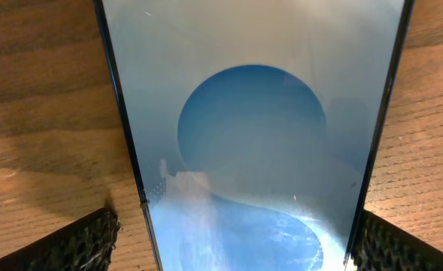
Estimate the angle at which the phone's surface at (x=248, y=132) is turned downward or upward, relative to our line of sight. 24° down.
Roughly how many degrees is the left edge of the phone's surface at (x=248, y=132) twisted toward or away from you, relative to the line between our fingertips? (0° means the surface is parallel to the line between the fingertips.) 0°.
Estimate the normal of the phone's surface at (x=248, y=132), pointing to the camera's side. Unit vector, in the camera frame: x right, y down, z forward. [-0.05, 0.41, -0.91]
